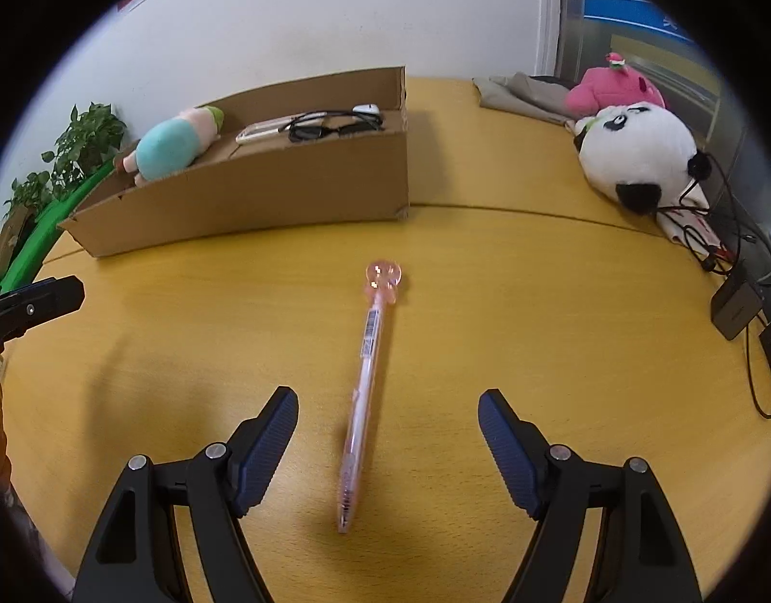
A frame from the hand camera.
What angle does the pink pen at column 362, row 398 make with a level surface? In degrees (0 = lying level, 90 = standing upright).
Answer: 4 deg
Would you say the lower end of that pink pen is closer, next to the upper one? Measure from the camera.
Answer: Yes
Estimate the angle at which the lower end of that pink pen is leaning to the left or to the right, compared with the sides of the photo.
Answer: 9 deg left
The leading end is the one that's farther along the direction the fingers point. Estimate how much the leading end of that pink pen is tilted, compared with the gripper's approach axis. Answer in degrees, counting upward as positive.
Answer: 42
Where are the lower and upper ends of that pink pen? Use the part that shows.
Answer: column 341, row 533 and column 385, row 260
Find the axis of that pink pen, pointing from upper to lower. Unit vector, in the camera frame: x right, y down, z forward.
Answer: x=-0.13, y=0.83, z=-0.55
